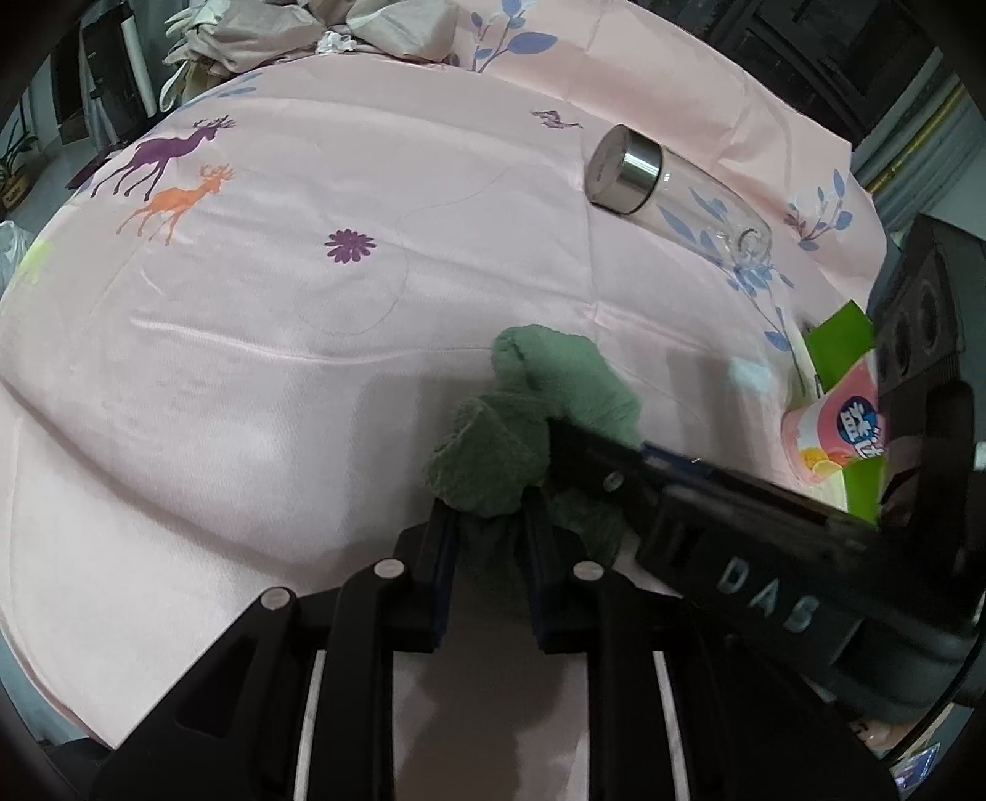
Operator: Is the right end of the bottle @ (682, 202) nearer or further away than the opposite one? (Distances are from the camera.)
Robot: further away
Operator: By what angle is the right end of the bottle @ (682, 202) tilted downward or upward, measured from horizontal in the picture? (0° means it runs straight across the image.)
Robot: down by 30 degrees
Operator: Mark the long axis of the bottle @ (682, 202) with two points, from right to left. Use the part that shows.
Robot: (767, 258) and (591, 157)
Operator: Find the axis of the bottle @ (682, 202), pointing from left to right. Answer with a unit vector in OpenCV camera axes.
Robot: x=0.94, y=0.09, z=0.34
